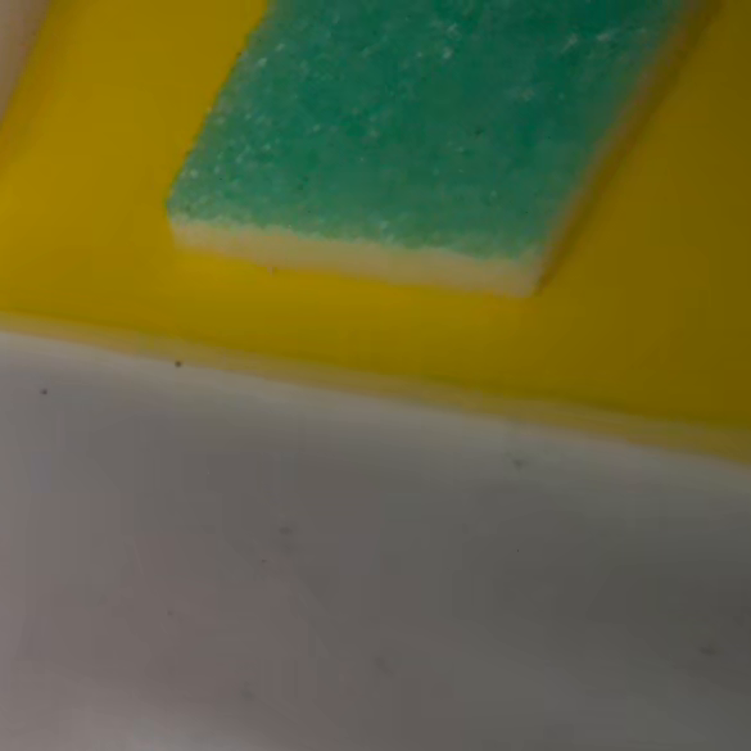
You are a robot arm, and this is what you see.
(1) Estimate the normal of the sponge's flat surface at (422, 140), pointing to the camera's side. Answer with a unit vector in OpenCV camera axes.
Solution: (-0.11, -0.41, -0.91)
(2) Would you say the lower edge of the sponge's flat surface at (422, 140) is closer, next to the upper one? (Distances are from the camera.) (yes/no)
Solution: yes
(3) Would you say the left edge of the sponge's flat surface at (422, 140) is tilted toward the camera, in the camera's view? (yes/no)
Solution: no
